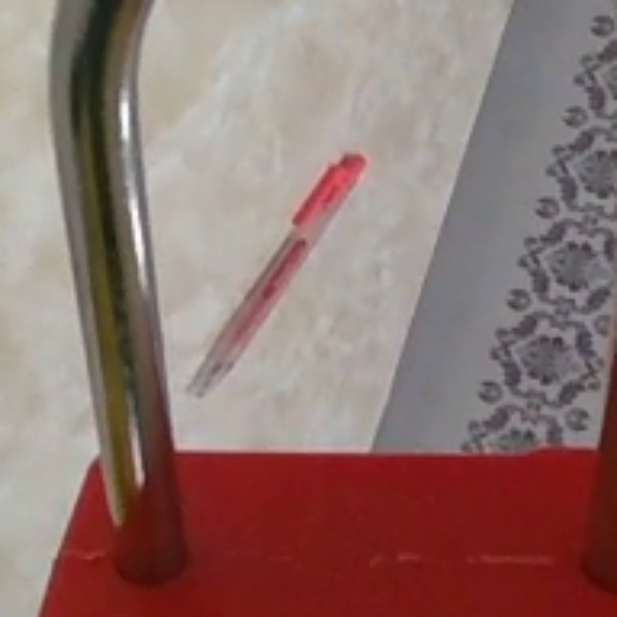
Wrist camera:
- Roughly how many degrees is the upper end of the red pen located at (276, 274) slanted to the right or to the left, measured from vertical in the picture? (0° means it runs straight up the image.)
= 33 deg to the right
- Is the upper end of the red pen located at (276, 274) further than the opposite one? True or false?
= True
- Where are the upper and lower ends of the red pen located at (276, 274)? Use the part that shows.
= (356, 152) and (195, 396)
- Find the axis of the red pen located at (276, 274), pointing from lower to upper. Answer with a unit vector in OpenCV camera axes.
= [0.46, -0.74, 0.49]
